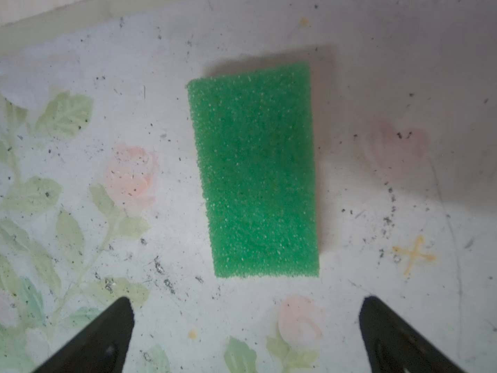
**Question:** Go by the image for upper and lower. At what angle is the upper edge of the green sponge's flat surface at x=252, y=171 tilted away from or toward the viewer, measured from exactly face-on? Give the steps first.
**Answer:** Normal (right, down, forward): (-0.13, 0.23, -0.96)
Result: 10 degrees toward

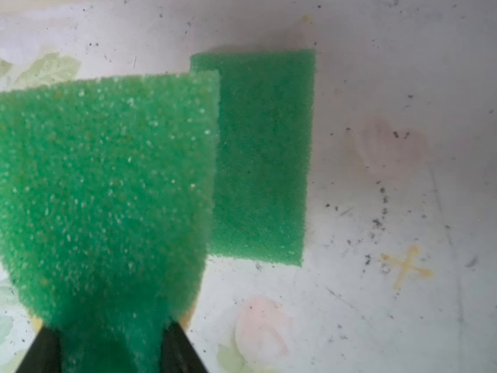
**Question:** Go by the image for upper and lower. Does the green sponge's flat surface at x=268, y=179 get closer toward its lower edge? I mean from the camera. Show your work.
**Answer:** Normal (right, down, forward): (0.22, 0.16, -0.96)
Result: no

